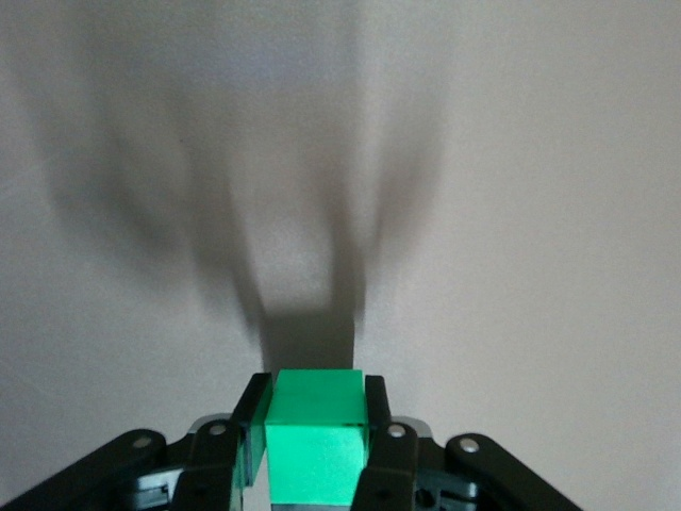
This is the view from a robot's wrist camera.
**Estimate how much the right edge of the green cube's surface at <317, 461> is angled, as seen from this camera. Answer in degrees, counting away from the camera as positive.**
-4

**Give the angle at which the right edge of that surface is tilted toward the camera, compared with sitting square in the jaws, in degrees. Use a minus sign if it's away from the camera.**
0

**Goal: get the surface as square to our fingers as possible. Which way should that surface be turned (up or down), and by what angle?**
turn it up by 9°

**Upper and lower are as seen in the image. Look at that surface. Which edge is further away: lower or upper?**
lower

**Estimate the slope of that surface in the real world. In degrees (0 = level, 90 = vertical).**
12°

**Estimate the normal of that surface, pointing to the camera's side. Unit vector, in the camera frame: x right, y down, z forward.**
[-0.01, 0.23, -0.97]

